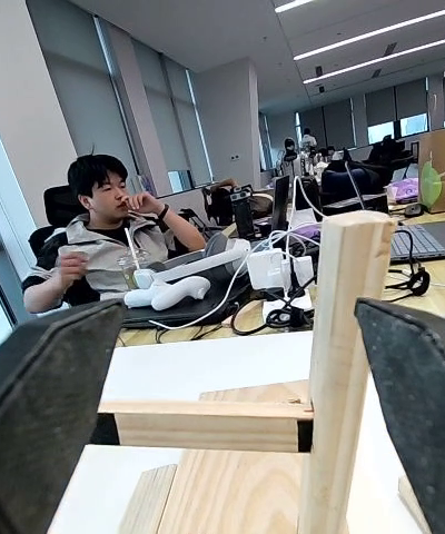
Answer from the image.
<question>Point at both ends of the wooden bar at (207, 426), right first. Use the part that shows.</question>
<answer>(312, 432) and (96, 421)</answer>
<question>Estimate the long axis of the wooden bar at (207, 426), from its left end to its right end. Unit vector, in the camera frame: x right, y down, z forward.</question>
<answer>[0.99, 0.01, -0.13]</answer>
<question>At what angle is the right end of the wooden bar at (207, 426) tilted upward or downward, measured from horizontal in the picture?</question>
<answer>Downward by 3 deg</answer>
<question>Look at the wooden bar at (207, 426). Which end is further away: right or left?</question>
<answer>The left end</answer>
